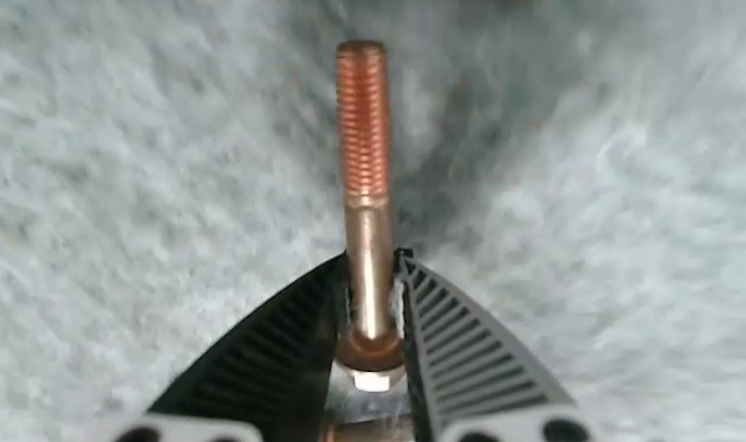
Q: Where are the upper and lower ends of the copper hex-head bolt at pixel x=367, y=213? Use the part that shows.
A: x=361, y=41 and x=373, y=391
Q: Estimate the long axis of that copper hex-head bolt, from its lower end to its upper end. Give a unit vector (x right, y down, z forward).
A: (-0.03, -0.91, -0.42)
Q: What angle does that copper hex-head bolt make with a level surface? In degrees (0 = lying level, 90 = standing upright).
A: 7°
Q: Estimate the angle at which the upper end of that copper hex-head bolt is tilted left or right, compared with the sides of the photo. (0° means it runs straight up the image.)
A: 2° left
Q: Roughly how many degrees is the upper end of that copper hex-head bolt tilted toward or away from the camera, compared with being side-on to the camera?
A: 27° toward
